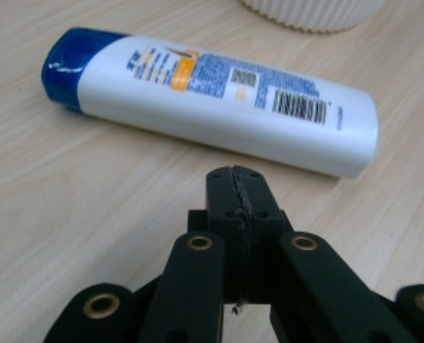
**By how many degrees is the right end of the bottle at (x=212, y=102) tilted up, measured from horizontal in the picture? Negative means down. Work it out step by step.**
Ends: right (x=376, y=145); left (x=43, y=59)
Result: -15

